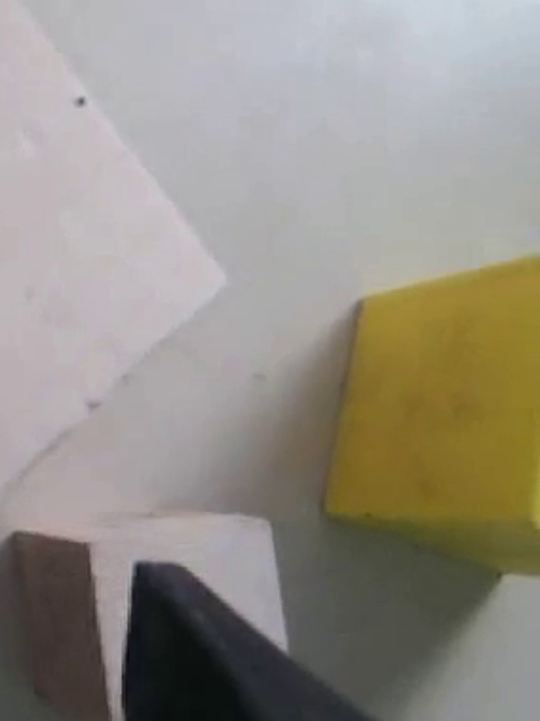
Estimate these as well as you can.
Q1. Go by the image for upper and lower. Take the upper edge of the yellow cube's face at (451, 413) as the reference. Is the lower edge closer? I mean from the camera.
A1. yep

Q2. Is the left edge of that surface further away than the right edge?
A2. yep

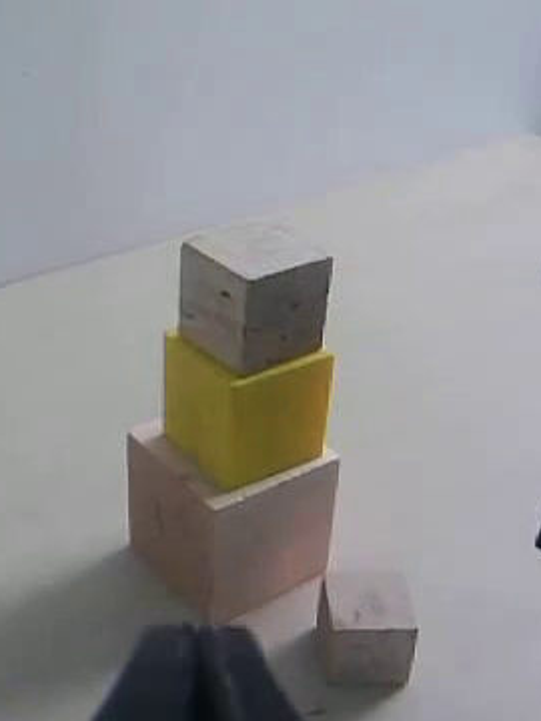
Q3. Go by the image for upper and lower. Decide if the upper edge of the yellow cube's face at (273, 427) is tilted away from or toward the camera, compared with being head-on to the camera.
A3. toward

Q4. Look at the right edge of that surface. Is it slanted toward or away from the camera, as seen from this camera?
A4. away

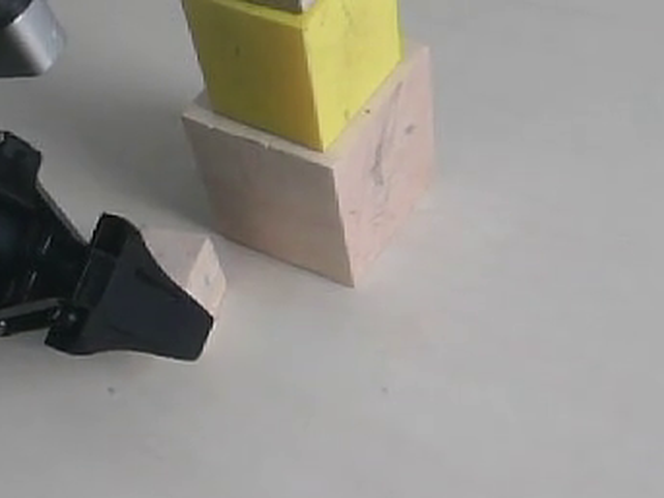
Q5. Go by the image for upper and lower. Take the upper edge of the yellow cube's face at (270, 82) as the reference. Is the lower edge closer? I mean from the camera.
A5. nope

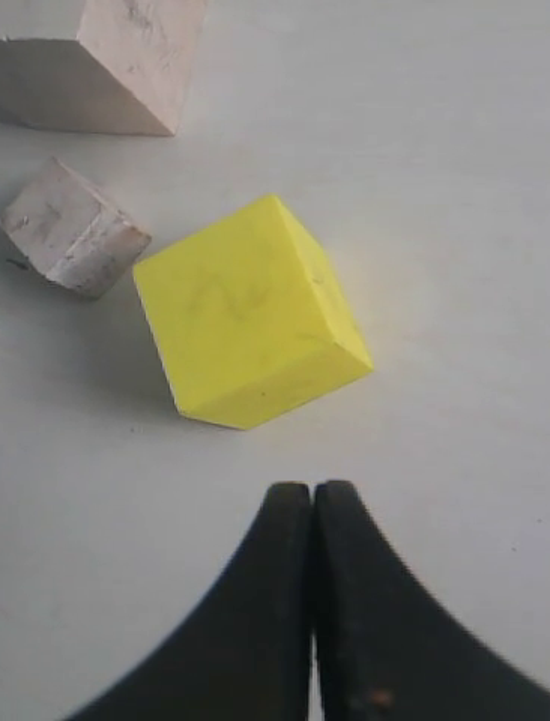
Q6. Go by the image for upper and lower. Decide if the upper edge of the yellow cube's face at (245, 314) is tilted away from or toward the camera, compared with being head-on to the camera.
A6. away

